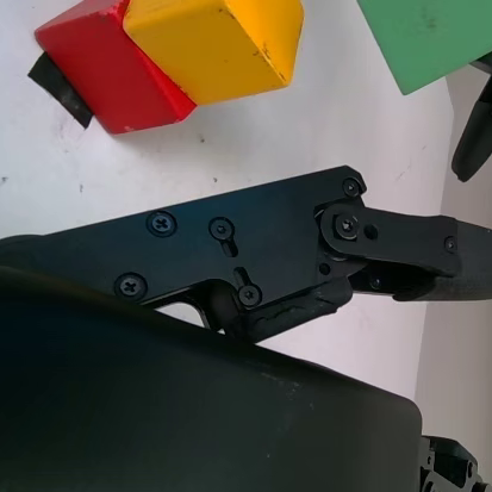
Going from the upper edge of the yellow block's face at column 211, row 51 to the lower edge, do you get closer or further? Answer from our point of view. Further
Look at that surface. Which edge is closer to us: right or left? Right
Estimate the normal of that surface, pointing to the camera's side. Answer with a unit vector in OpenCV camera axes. [-0.27, 0.90, -0.35]
